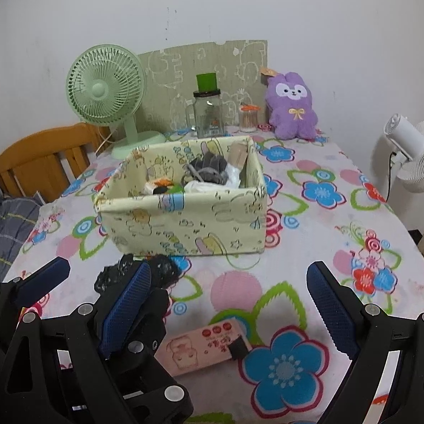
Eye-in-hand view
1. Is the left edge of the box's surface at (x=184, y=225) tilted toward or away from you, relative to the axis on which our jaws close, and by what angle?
Toward me by 2°.
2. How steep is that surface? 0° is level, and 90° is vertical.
89°.
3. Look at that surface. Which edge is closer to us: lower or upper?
The upper edge.
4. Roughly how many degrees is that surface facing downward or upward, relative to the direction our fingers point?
Downward by 24°.
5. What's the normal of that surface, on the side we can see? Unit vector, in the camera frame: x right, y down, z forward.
x=-0.03, y=0.65, z=-0.76
